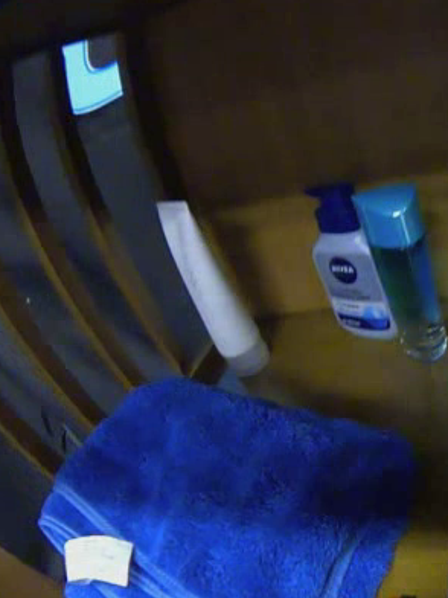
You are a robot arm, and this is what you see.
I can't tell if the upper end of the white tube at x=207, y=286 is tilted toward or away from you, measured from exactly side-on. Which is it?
Toward me.
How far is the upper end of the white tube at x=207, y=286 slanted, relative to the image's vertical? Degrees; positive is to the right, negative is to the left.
-27
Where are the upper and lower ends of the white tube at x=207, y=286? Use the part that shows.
x=167, y=197 and x=257, y=372
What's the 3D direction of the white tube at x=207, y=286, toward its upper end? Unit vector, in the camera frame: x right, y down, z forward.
x=-0.42, y=-0.81, z=-0.40
